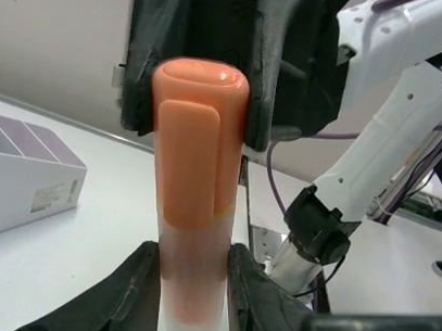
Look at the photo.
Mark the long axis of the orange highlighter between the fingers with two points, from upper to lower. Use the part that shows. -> (203, 59) and (191, 324)
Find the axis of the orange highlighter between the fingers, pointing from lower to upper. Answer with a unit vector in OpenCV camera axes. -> (0.07, -0.84, -0.54)
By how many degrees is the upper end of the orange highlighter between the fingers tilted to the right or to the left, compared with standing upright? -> 18° to the left.
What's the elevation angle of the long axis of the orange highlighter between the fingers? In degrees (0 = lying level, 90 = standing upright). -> 72°.
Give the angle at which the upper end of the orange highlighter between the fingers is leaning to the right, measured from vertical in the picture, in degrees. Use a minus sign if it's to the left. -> 2
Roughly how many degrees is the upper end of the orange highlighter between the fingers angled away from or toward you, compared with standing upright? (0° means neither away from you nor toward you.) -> 4° toward me.
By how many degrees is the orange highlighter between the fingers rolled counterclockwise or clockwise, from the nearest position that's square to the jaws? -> 4° clockwise.
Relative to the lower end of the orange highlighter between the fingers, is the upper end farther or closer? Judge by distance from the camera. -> Closer.
